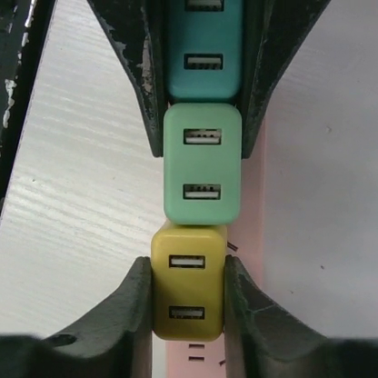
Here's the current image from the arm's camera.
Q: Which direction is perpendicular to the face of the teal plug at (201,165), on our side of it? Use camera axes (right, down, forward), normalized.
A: (-0.03, 0.05, -1.00)
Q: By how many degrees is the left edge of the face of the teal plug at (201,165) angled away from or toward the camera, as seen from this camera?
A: 0 degrees
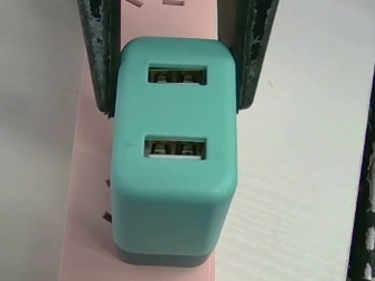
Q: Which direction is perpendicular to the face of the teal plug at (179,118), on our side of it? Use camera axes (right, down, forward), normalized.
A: (0.10, -0.52, -0.85)
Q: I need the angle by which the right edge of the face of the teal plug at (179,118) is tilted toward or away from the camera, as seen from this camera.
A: Away by 6 degrees
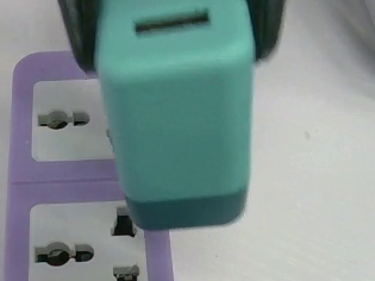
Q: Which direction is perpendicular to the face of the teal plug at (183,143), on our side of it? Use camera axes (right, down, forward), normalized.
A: (0.07, 0.70, -0.71)
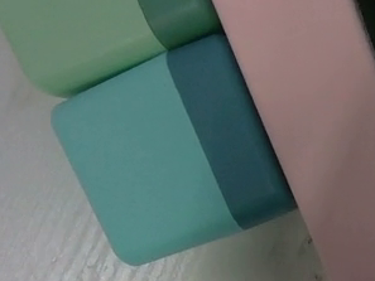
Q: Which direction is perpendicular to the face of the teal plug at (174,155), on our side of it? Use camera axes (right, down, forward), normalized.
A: (-0.38, 0.00, -0.92)
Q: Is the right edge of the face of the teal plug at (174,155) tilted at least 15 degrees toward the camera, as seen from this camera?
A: Yes
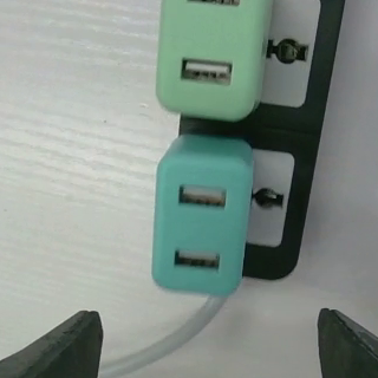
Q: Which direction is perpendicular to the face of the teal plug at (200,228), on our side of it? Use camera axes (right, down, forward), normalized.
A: (-0.13, 0.22, -0.97)
